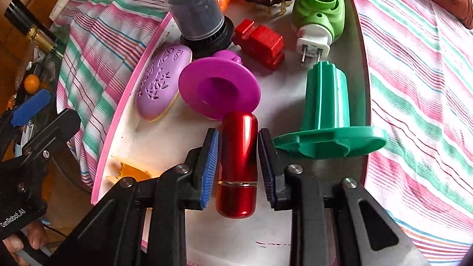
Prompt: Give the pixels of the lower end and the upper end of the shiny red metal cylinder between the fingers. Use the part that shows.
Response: (234, 218) and (241, 111)

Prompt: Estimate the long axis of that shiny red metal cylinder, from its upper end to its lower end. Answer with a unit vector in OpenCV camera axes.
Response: x=-0.07, y=0.98, z=-0.21

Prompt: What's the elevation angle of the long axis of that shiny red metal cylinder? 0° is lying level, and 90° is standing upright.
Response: 1°

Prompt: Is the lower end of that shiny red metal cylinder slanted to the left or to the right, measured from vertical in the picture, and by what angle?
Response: 4° to the left

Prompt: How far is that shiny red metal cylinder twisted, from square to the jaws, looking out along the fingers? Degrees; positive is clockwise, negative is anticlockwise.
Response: 5

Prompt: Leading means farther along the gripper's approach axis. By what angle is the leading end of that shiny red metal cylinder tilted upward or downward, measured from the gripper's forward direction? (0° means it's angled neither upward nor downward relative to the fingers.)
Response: 48° upward

